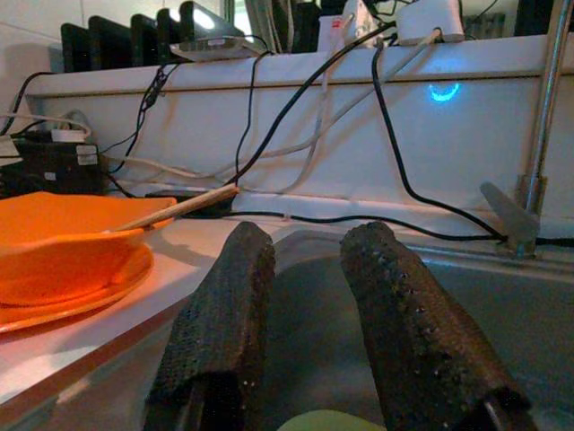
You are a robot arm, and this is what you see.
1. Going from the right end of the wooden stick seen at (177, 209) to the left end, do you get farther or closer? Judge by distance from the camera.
farther
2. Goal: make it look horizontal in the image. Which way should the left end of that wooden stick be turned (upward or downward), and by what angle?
turn it 20 degrees upward
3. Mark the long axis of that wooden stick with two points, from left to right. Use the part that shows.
(110, 234) and (238, 187)
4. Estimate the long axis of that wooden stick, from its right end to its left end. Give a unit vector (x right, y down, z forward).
x=-0.89, y=0.28, z=0.36
